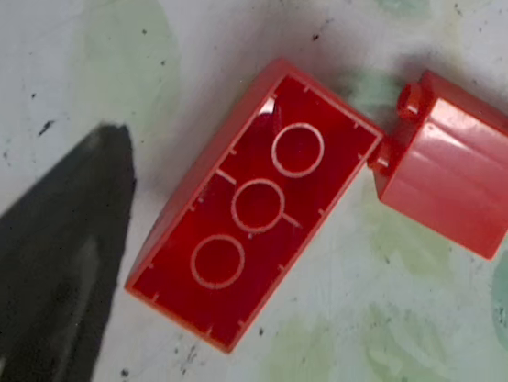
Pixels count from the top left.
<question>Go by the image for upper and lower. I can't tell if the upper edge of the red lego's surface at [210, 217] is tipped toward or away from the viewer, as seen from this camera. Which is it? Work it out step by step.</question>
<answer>Normal (right, down, forward): [0.01, 0.44, -0.90]
Result: Toward.</answer>
